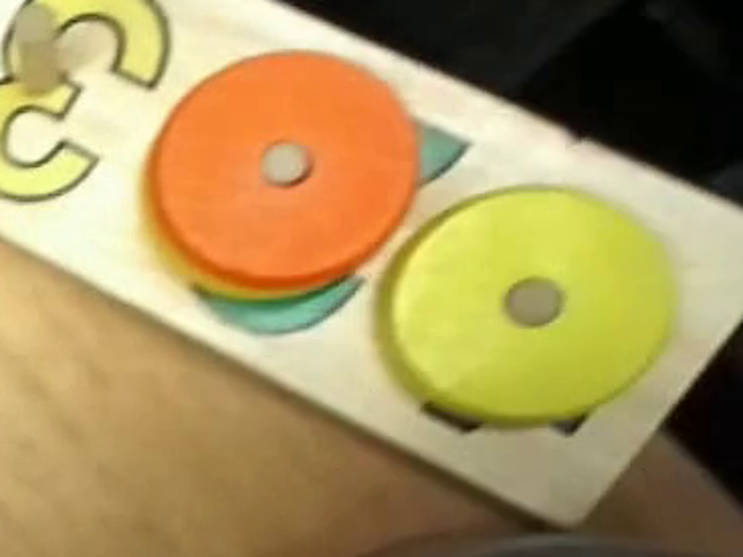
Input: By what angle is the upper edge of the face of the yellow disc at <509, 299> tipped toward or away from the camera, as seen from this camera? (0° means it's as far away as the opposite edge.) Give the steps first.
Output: Normal (right, down, forward): (0.17, -0.11, -0.98)
Result: 6° away
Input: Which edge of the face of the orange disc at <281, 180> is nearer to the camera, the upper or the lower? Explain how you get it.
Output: Normal (right, down, forward): (0.16, -0.11, -0.98)
Result: Lower
